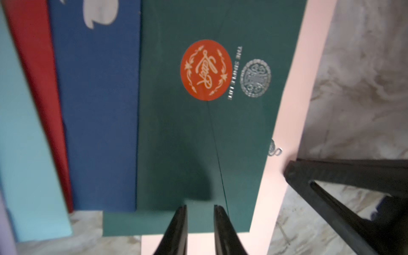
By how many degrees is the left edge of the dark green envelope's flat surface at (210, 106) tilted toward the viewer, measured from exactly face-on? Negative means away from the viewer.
15

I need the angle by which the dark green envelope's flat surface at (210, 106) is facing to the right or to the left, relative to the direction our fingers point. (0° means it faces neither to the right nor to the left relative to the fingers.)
12° right

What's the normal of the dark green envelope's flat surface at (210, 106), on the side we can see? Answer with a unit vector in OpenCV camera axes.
(0.21, 0.23, -0.95)

